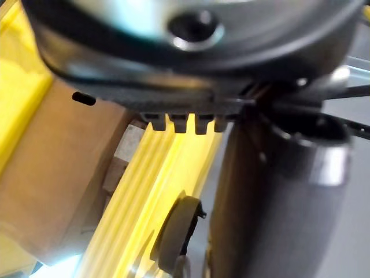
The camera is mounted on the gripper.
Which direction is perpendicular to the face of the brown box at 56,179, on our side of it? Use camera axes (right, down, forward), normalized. x=-0.24, y=-0.22, z=-0.95
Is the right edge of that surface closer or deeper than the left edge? Closer
